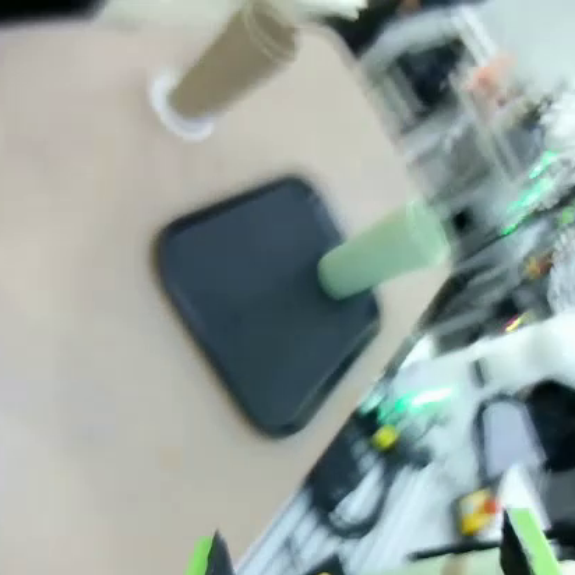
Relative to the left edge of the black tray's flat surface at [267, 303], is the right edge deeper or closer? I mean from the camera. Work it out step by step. Normal (right, down, forward): (0.71, -0.35, -0.61)
Result: deeper
